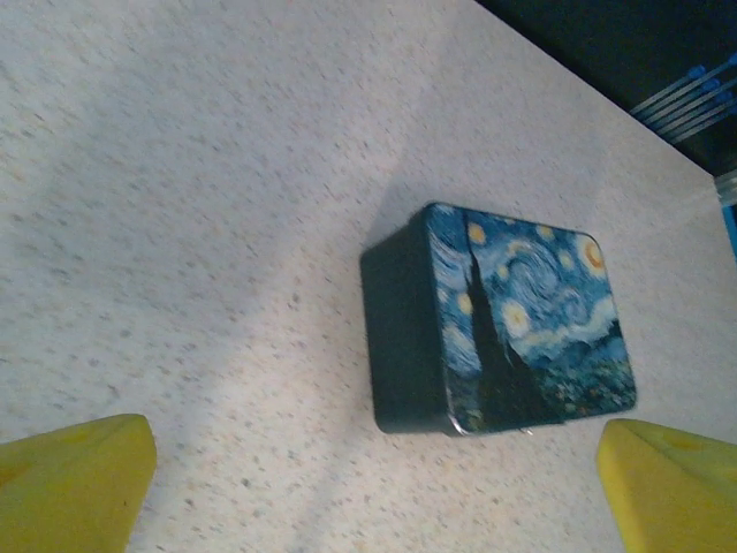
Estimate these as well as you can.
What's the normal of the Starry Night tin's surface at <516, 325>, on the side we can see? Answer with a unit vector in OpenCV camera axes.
[0.52, -0.30, -0.80]
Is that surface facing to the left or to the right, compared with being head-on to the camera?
To the right.
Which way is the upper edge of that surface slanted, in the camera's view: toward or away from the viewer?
Away from the viewer.
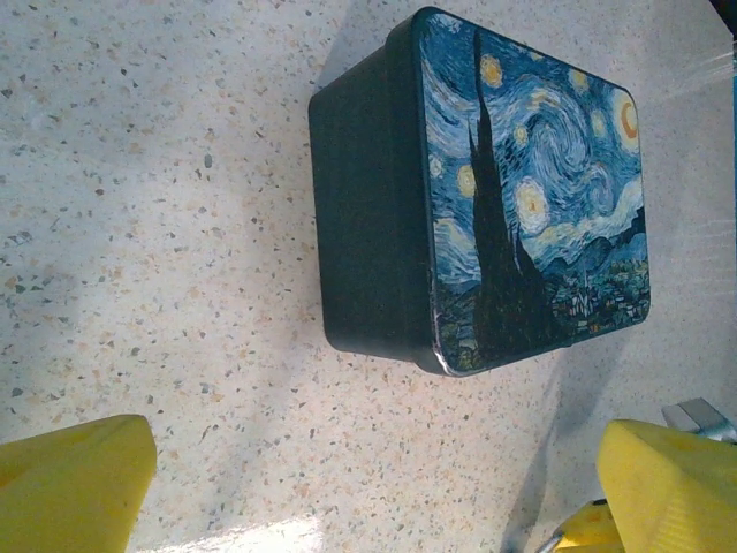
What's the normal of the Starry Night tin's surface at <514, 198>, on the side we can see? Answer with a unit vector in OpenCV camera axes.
[0.60, -0.04, -0.80]
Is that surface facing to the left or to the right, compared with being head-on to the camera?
To the right.
